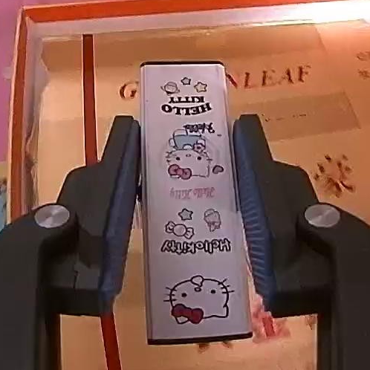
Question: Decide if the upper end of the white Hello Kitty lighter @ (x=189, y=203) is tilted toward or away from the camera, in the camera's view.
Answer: Away.

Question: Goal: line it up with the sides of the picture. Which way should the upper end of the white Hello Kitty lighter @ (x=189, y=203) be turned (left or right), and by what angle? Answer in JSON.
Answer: {"turn": "right", "degrees": 5}

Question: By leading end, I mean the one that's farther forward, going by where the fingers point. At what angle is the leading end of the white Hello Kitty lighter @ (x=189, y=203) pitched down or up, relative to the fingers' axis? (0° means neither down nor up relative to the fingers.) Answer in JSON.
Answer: {"direction": "up", "degrees": 39}

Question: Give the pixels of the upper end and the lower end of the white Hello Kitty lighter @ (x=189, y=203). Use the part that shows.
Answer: (x=176, y=60) and (x=203, y=344)

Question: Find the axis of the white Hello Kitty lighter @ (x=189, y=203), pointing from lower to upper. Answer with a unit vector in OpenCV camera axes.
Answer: [-0.09, -0.97, 0.24]

